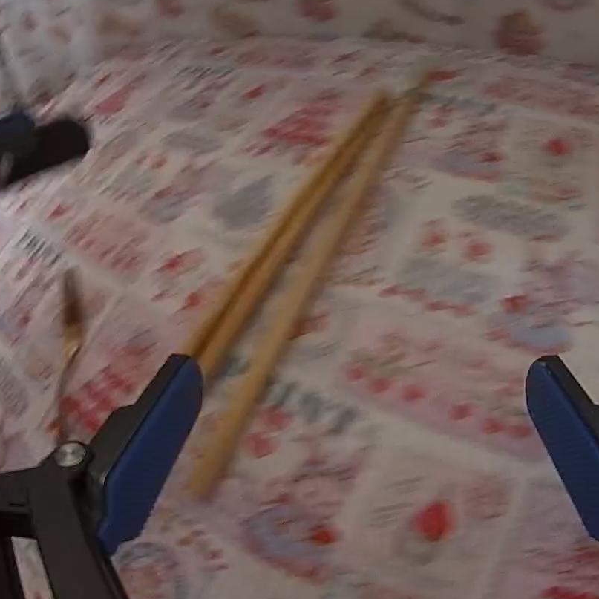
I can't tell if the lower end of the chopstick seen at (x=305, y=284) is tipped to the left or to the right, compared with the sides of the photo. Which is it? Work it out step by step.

Ends: lower (x=193, y=494); upper (x=423, y=75)
Result: left

